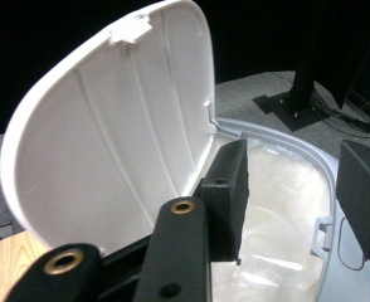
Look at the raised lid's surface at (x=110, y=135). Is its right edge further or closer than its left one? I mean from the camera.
further
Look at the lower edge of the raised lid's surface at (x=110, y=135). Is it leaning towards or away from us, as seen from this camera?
away
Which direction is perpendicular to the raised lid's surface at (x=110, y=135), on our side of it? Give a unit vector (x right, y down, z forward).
(0.89, 0.26, -0.37)
